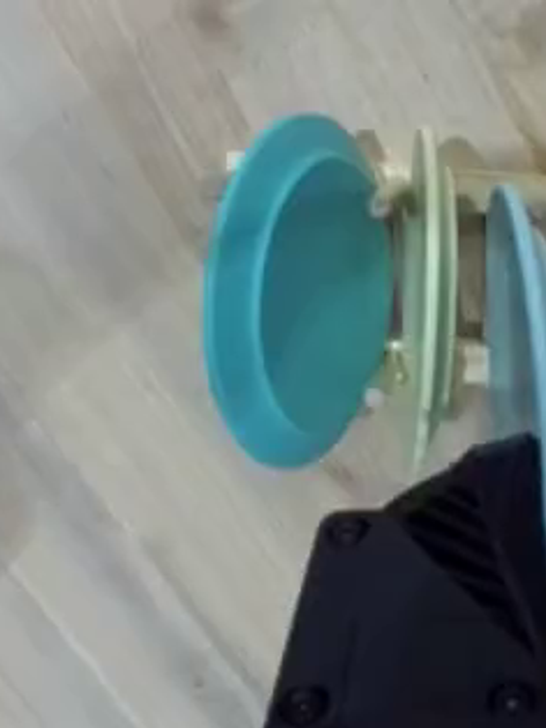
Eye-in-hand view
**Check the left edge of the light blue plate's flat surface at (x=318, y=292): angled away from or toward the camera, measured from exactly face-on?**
toward the camera

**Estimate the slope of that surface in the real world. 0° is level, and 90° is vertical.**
70 deg

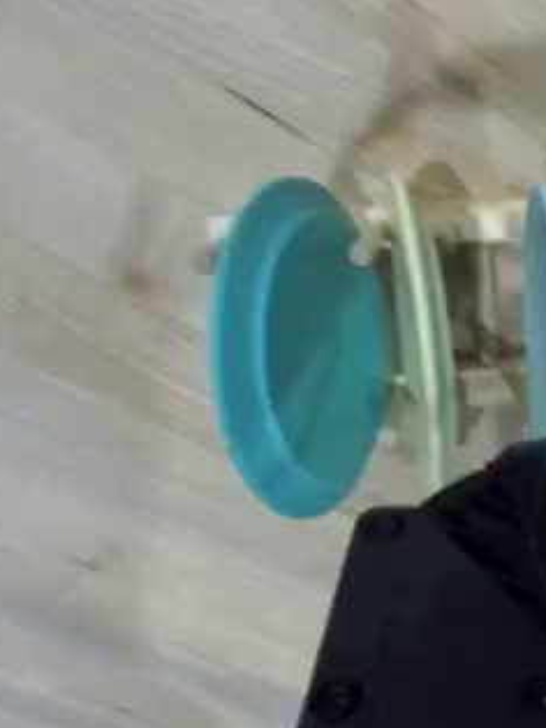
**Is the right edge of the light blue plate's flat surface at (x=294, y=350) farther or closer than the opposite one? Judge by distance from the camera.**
farther

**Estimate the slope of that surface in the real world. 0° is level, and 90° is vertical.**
69 deg

